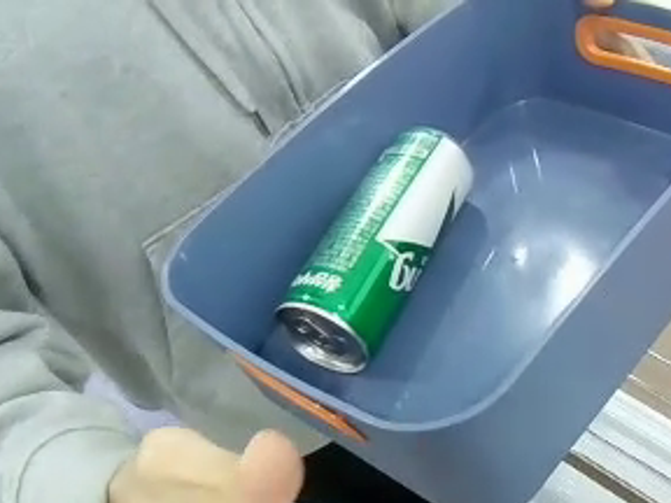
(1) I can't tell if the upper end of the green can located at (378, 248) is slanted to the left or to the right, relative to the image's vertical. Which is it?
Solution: to the right
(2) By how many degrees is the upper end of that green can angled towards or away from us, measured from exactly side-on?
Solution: away from us by 28 degrees
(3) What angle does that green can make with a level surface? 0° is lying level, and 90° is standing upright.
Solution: 1 degree
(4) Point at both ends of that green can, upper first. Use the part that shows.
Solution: (451, 138) and (309, 360)
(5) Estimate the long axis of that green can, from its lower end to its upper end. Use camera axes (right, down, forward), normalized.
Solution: x=0.48, y=-0.76, z=0.43
